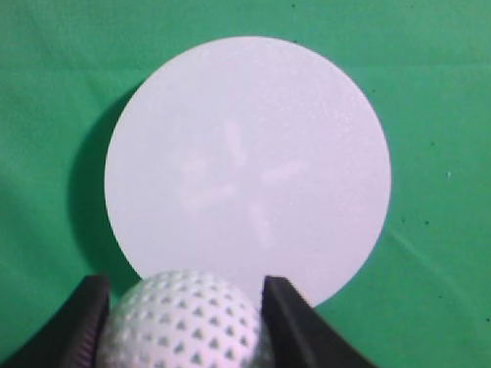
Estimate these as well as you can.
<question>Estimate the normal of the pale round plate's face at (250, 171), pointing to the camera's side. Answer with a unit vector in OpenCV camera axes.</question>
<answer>[0.10, 0.06, -0.99]</answer>
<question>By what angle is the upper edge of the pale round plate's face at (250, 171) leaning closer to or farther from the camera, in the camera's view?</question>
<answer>2 degrees closer.</answer>
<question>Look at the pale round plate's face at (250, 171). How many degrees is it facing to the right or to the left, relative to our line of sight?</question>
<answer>6 degrees right.</answer>
